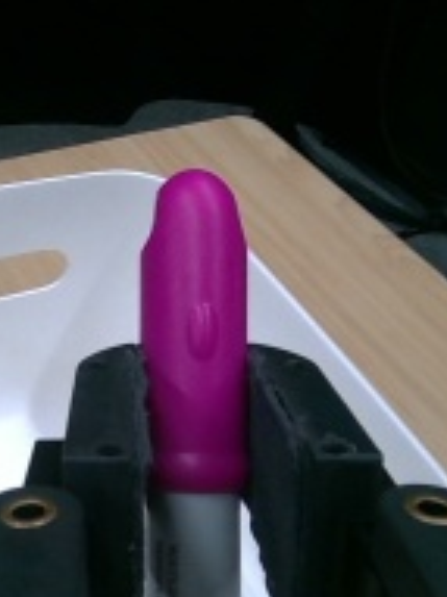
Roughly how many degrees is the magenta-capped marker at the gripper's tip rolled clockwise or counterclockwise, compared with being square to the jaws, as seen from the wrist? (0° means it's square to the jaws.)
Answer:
2° clockwise
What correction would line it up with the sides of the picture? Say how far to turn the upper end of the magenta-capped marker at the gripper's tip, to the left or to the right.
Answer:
0°
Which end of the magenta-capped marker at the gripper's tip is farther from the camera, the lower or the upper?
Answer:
The upper end
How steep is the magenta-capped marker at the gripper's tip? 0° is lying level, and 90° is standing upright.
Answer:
25°
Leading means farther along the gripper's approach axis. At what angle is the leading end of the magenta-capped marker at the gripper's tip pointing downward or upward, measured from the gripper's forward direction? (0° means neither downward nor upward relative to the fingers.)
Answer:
56° upward
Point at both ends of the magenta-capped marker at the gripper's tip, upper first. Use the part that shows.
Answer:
195,170 and 194,492
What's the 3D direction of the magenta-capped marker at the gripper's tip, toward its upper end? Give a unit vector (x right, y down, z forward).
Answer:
[-0.01, -0.93, 0.37]
